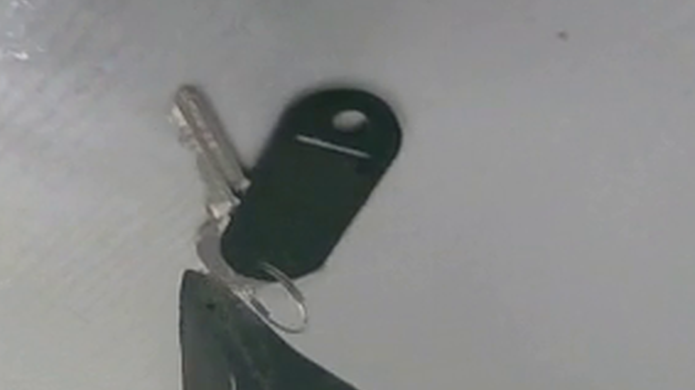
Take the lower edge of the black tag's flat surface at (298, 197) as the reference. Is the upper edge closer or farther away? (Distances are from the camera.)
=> closer
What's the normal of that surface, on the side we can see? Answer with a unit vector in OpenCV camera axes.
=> (0.06, 0.67, -0.74)
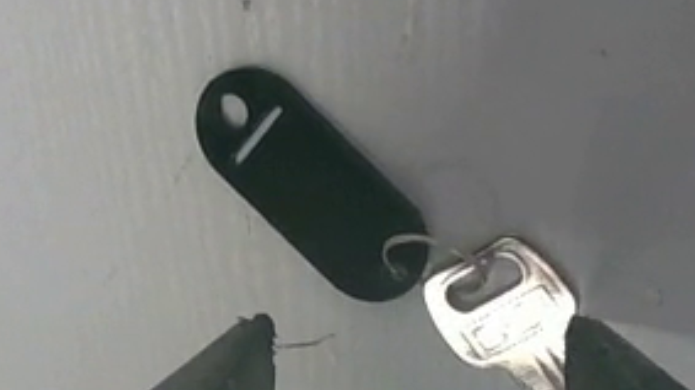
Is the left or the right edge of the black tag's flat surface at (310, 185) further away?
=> the left edge
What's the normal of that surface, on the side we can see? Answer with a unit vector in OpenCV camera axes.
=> (-0.38, 0.30, -0.88)
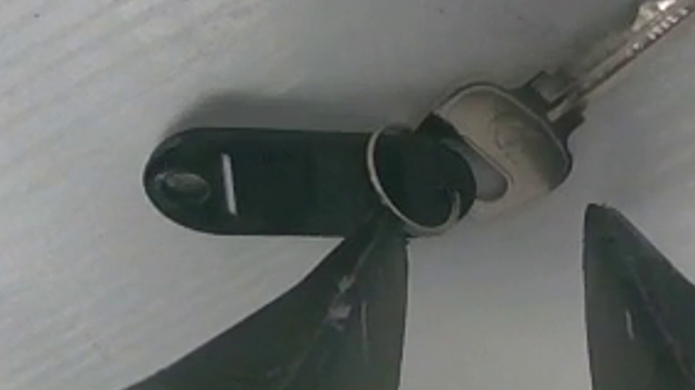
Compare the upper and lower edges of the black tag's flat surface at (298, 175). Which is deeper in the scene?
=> the lower edge
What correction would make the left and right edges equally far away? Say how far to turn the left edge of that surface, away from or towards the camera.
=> turn it towards the camera by 8°
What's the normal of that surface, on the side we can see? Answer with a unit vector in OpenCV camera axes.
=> (-0.08, 0.49, -0.87)
